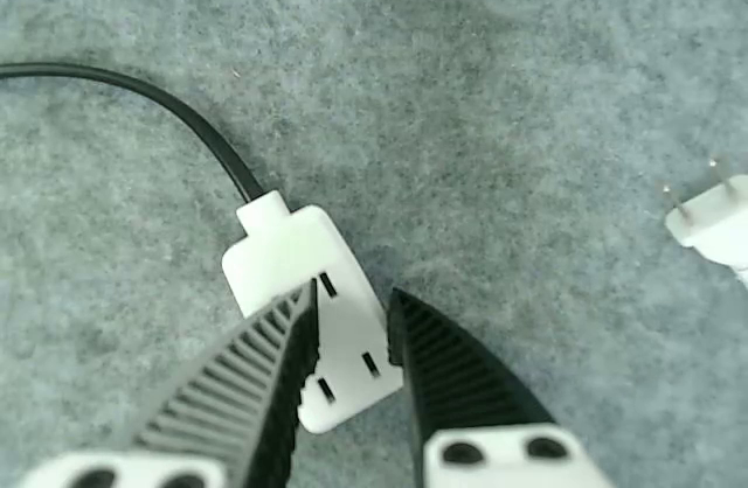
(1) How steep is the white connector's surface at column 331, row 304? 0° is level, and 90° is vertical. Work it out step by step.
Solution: Normal (right, down, forward): x=0.03, y=-0.03, z=-1.00
Up: x=0.16, y=0.10, z=-0.98
Result: 11°
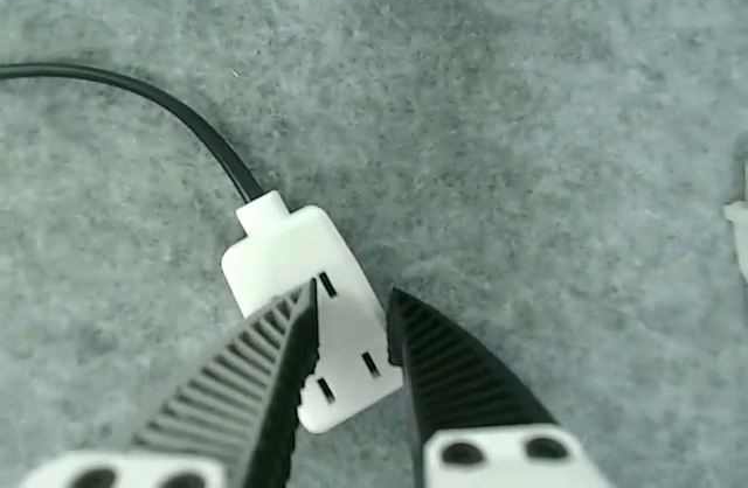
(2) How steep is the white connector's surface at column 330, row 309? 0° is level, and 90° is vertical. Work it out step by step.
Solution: Normal (right, down, forward): x=0.08, y=0.06, z=-0.99
Up: x=0.16, y=0.10, z=-0.98
Result: 5°
